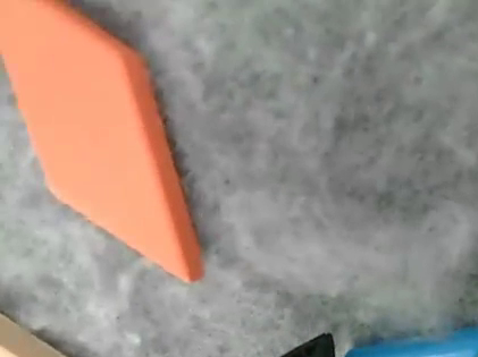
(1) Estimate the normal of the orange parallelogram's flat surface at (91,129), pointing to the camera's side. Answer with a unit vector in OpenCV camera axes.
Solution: (-0.38, 0.15, -0.91)
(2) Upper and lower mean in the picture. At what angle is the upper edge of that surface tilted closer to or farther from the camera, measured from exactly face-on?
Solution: 7 degrees closer
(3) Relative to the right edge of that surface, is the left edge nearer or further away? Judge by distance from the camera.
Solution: further away
